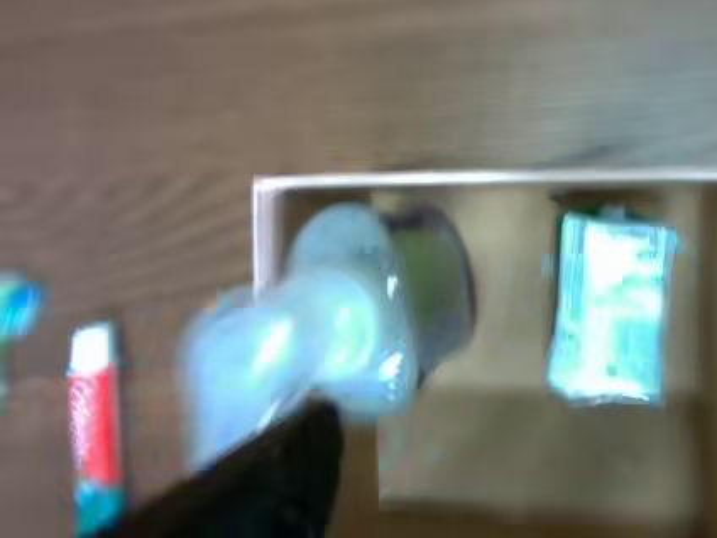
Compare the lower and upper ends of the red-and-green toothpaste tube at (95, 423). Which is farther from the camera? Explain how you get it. Ends: upper (90, 324); lower (100, 529)
Axis, lower to upper (right, down, forward): [0.00, -0.98, -0.19]
Result: Lower.
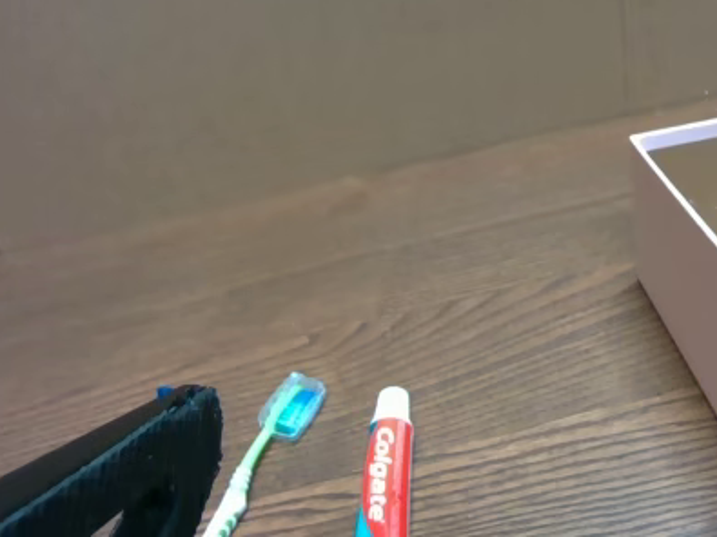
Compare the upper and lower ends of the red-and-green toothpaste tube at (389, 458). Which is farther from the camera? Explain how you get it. Ends: upper (396, 387); lower (381, 536)
Axis, lower to upper (right, down, forward): [0.12, -0.66, 0.74]
Result: Upper.
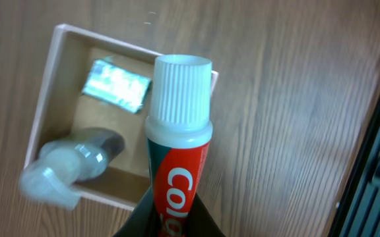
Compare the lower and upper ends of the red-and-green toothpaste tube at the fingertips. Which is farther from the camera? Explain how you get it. Ends: upper (186, 55); lower (168, 236)
Axis, lower to upper (right, down, forward): [0.11, -0.97, -0.22]
Result: Lower.
